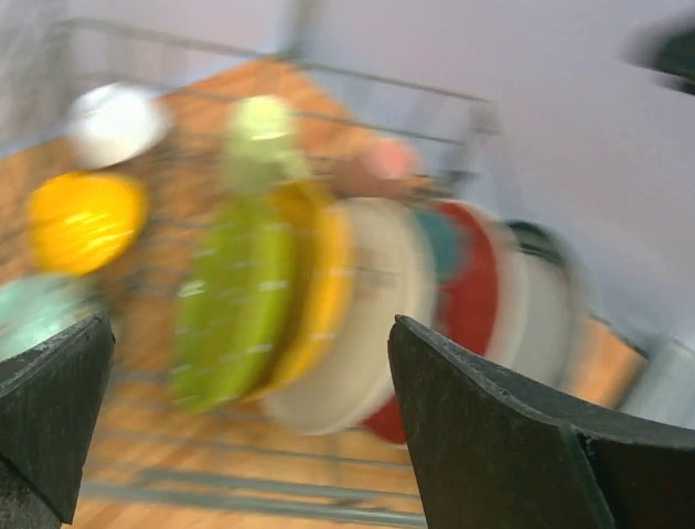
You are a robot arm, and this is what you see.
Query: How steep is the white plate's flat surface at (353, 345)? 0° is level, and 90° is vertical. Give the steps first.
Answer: Normal (right, down, forward): x=-0.74, y=-0.37, z=-0.56
Up: x=0.30, y=-0.54, z=-0.78
Result: 65°
